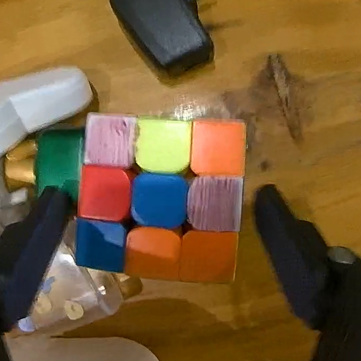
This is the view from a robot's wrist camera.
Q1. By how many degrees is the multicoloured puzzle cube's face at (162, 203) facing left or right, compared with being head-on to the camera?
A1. left by 6 degrees

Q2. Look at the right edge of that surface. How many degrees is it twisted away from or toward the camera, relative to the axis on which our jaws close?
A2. toward by 7 degrees

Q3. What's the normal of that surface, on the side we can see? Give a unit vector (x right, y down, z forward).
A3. (-0.05, 0.00, -1.00)

